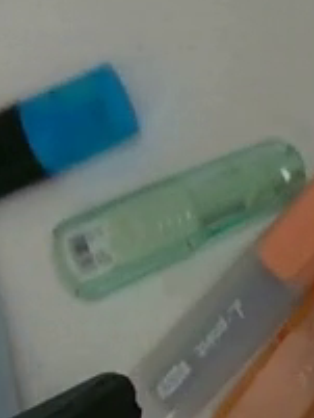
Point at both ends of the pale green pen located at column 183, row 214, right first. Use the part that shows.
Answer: column 300, row 157 and column 59, row 273
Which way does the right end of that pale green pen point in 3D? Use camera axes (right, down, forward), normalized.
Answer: (0.87, -0.44, -0.22)
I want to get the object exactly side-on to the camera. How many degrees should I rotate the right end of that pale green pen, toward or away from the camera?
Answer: turn it away from the camera by 11 degrees
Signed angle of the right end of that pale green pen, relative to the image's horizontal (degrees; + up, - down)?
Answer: 26
